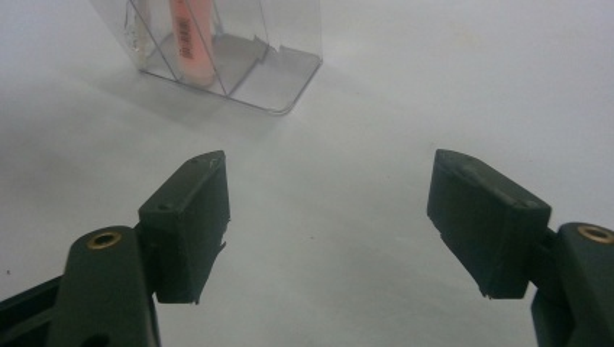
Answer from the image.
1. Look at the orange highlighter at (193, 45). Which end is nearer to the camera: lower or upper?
Upper
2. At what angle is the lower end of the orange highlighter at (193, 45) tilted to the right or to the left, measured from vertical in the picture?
7 degrees right
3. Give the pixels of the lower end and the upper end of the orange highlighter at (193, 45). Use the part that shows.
(198, 86) and (188, 0)
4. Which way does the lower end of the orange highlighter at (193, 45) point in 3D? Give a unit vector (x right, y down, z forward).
[-0.23, 0.36, 0.90]
